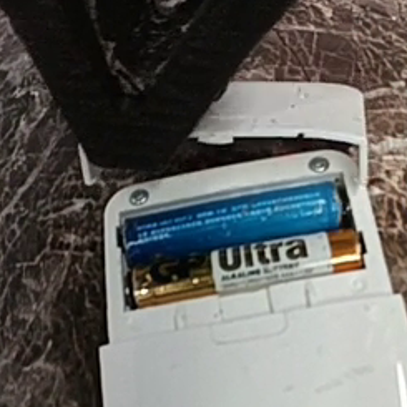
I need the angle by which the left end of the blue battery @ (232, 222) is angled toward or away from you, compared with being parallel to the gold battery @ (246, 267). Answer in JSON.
{"direction": "toward", "degrees": 1}
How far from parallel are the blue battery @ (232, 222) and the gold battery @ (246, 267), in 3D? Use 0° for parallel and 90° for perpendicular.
1°
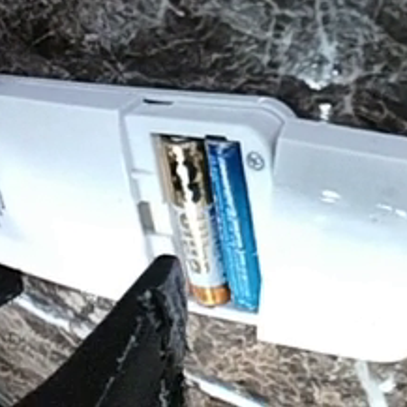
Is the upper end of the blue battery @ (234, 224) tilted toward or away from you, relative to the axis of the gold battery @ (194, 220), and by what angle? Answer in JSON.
{"direction": "none", "degrees": 0}
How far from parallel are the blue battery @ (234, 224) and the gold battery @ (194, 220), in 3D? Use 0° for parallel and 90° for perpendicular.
0°
